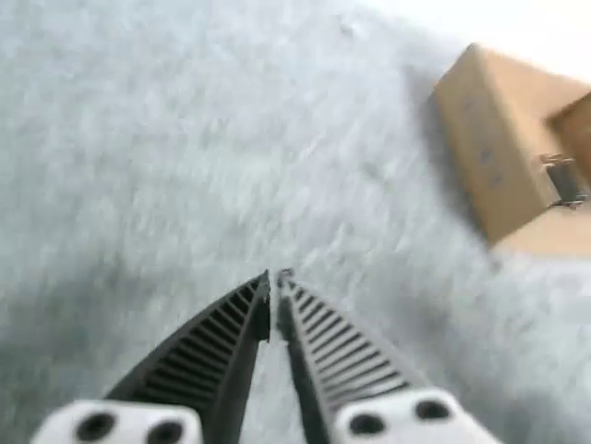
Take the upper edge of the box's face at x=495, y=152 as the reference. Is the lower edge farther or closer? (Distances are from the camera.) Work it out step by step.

Normal (right, down, forward): [-0.94, -0.12, -0.33]
Result: closer

